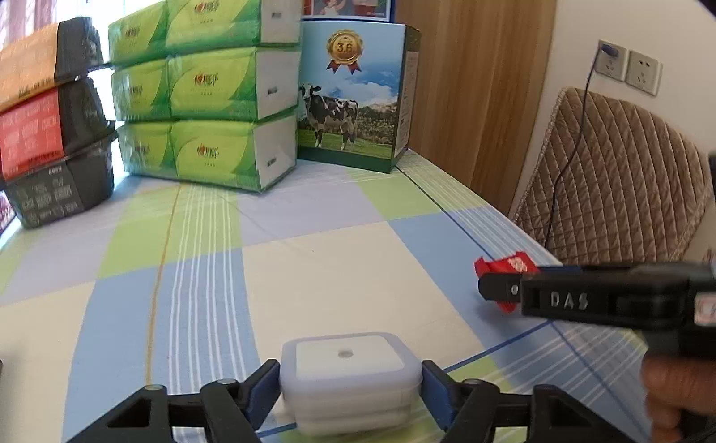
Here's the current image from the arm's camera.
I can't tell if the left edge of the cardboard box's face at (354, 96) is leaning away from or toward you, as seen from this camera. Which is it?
away
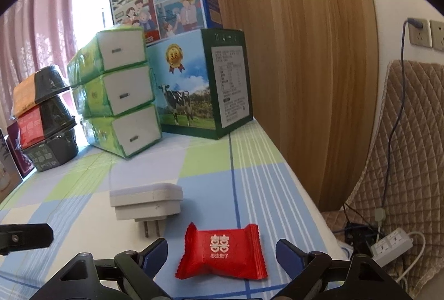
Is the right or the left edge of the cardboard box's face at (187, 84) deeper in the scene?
left
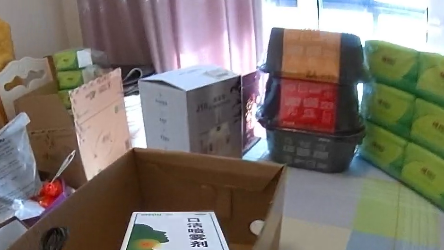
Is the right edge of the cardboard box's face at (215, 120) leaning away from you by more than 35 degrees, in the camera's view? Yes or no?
yes
